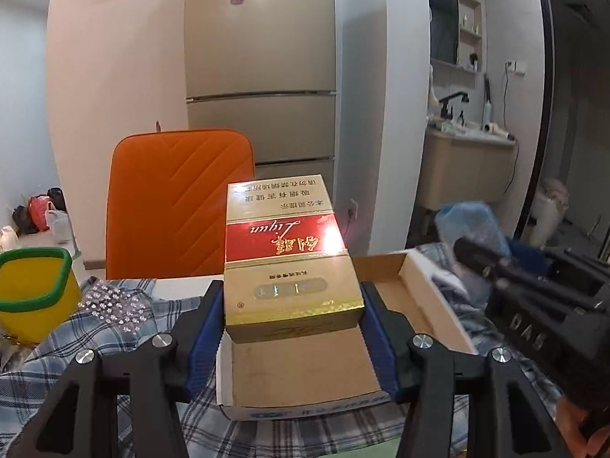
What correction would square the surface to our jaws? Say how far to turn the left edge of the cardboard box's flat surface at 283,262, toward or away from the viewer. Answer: turn it toward the viewer by 4°
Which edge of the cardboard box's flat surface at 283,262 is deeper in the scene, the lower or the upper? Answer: upper
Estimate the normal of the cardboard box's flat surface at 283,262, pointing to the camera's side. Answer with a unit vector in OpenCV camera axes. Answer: (-0.02, -0.64, -0.77)
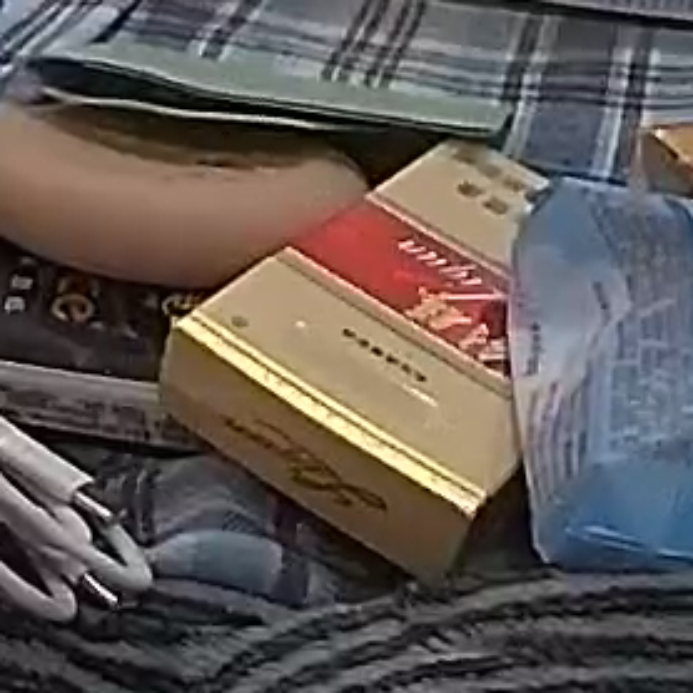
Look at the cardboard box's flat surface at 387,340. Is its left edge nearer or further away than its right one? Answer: nearer
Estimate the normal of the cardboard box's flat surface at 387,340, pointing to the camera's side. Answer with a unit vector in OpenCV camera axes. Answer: (0.17, -0.70, -0.70)
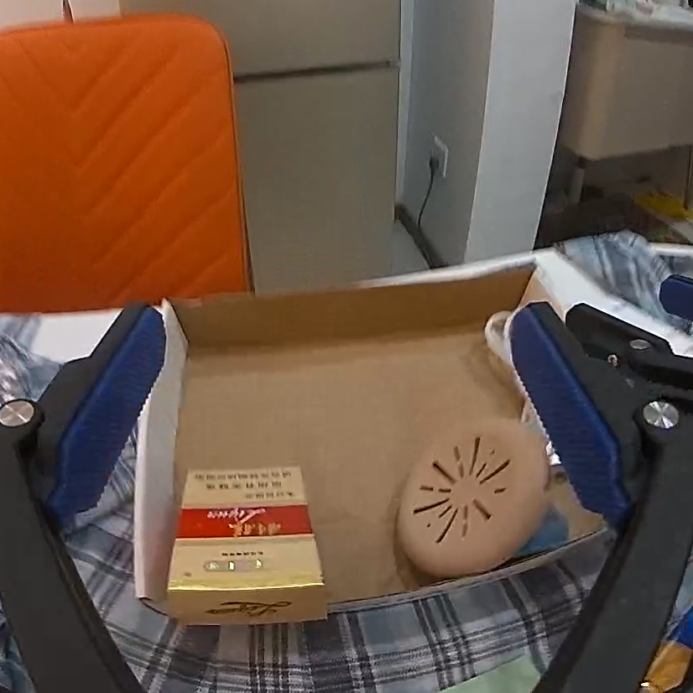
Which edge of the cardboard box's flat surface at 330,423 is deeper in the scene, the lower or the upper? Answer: upper
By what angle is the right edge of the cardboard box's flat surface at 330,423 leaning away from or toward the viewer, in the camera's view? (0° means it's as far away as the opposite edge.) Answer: 0°
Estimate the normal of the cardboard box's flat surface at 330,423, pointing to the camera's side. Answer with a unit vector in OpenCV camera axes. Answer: (0.03, -0.65, -0.76)
